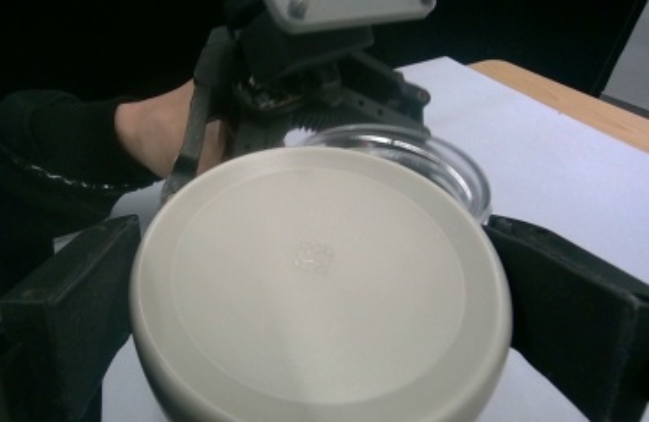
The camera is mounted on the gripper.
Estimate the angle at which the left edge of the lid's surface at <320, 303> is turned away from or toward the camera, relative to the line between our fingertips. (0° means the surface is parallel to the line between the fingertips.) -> 1 degree away from the camera
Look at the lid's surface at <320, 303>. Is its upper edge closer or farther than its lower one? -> farther
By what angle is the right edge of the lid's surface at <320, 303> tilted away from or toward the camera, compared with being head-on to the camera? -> 5 degrees away from the camera
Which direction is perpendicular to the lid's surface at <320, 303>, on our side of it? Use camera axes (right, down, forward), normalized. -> [0.08, -0.64, -0.76]
